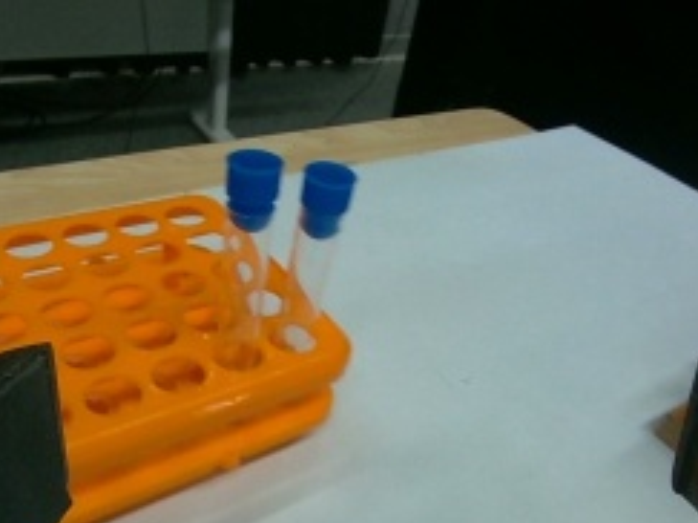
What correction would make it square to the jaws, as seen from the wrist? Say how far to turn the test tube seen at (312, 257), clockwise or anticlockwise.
Turn it anticlockwise by 11°.
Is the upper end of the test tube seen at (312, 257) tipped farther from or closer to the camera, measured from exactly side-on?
Closer to the camera.
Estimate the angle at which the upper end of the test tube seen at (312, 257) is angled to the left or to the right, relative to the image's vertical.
To the right by 12°.
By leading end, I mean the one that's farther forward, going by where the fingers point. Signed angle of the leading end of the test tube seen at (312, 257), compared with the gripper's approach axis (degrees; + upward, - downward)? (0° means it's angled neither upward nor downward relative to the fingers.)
-61
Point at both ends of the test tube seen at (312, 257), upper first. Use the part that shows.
(333, 162) and (292, 349)
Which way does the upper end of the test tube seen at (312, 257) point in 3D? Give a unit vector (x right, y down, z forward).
x=0.21, y=-0.77, z=-0.60
